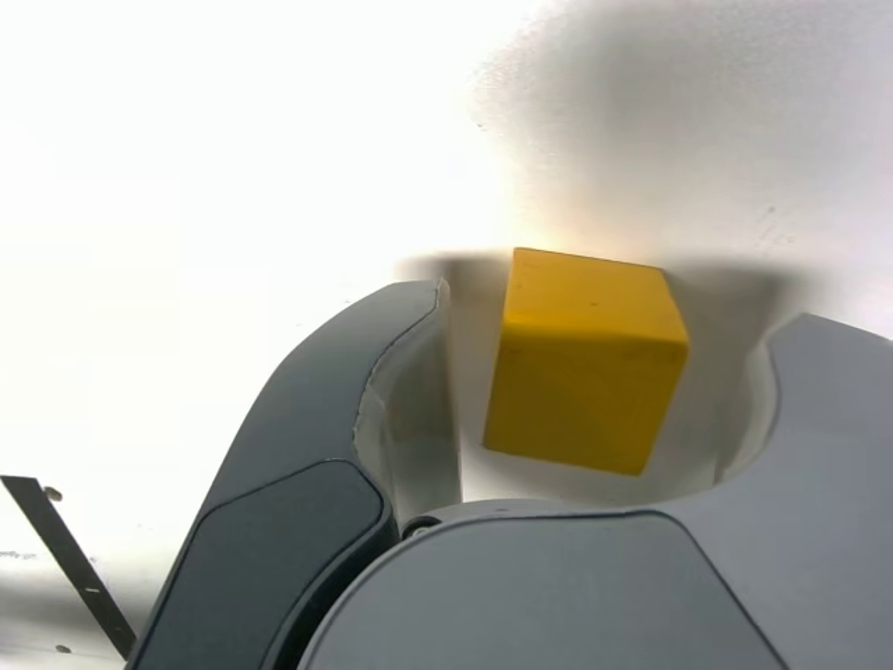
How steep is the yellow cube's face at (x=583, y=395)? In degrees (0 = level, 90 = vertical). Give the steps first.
Normal (right, down, forward): (-0.14, 0.43, -0.89)
Up: (-0.15, 0.51, -0.85)
Result: 5°

